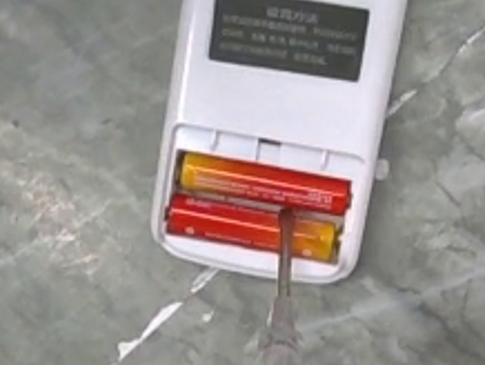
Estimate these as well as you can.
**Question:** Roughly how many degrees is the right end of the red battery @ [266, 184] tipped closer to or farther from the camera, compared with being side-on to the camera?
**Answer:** closer to the camera by 3°

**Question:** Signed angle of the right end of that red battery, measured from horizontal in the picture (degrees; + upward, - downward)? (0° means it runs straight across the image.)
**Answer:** -10

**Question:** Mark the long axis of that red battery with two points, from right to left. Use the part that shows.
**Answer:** [350, 199] and [180, 169]

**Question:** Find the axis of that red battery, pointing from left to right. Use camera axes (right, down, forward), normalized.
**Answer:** (0.98, 0.17, -0.09)

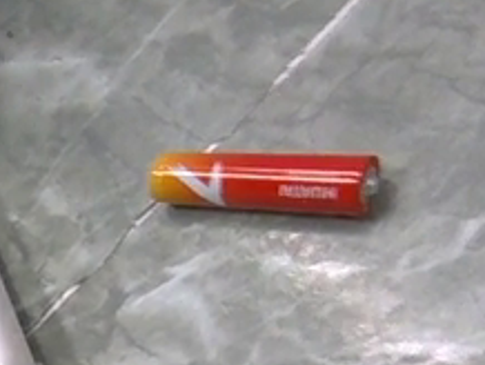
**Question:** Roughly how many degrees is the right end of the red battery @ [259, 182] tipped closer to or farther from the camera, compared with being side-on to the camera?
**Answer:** closer to the camera by 26°

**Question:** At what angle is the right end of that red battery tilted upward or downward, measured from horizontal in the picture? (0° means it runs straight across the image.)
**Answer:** downward by 3°

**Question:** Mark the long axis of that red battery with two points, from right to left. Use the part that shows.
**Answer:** [378, 188] and [149, 177]

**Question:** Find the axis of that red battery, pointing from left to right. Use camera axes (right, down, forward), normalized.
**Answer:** (0.89, 0.09, -0.44)

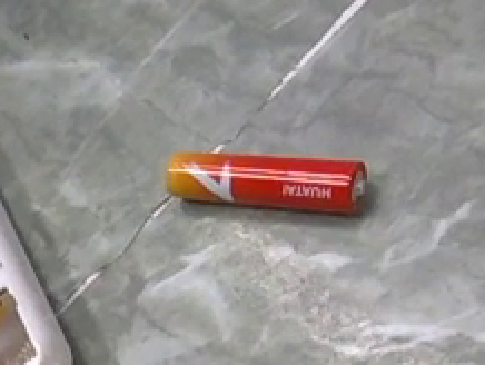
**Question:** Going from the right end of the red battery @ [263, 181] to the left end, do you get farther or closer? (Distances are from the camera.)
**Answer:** farther

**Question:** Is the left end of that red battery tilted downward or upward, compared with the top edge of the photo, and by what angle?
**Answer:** upward by 4°

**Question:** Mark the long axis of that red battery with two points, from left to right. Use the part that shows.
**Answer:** [165, 175] and [366, 189]

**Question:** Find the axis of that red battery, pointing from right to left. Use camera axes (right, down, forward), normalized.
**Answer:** (-0.91, -0.09, 0.41)

